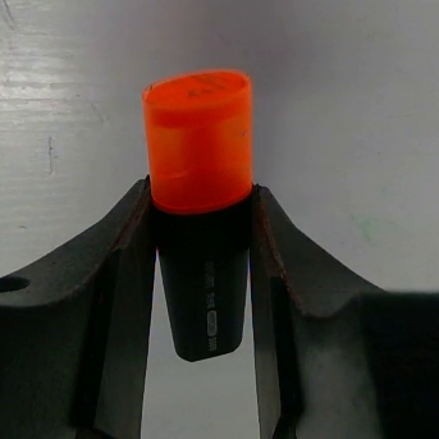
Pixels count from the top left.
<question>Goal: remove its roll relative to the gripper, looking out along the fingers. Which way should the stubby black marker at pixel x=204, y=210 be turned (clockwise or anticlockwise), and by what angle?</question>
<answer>turn it 1° clockwise</answer>
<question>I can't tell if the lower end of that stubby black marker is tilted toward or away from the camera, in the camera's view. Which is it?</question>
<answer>away</answer>
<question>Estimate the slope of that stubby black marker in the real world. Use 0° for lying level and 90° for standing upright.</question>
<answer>1°</answer>
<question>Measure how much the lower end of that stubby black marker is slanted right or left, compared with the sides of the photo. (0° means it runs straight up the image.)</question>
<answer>3° right</answer>
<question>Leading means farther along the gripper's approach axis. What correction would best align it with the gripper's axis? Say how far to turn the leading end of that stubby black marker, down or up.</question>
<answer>turn it 69° down</answer>
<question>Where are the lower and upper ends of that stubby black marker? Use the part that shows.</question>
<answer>x=211, y=359 and x=197, y=71</answer>
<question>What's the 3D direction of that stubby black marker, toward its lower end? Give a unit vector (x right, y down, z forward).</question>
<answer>x=0.03, y=0.78, z=0.62</answer>
